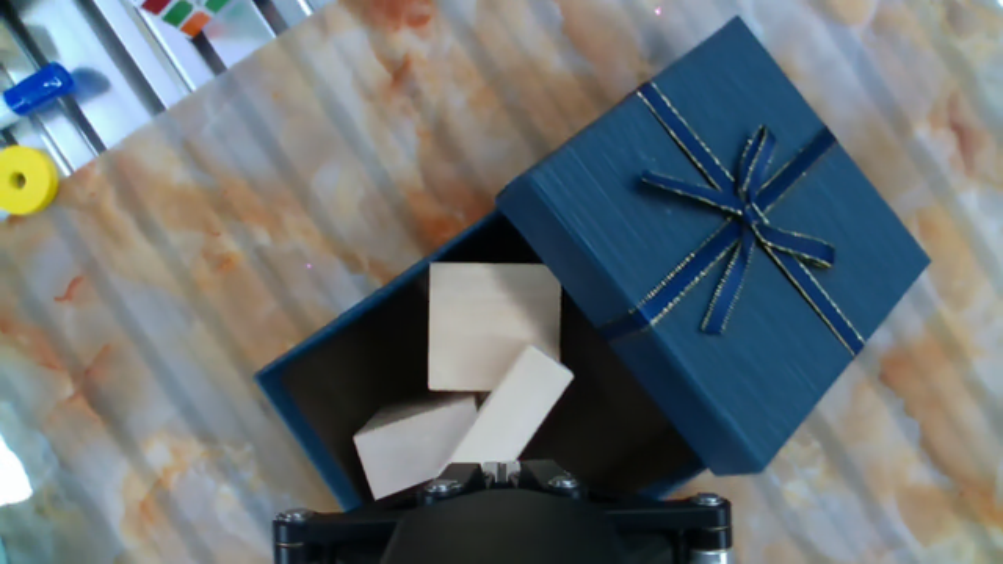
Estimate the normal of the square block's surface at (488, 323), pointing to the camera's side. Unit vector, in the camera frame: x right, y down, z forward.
x=-0.05, y=0.03, z=-1.00
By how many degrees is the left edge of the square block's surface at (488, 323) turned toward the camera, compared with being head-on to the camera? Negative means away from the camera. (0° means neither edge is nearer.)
-4
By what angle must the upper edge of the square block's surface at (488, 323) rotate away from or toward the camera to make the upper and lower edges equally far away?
Turn it away from the camera by 5 degrees.
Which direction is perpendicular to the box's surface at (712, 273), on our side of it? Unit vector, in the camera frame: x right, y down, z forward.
x=0.30, y=-0.25, z=-0.92
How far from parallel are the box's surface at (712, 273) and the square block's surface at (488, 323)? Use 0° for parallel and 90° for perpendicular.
26 degrees.
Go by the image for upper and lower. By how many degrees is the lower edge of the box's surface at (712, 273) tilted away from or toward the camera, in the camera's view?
Toward by 18 degrees.
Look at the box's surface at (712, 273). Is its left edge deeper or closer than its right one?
Closer.
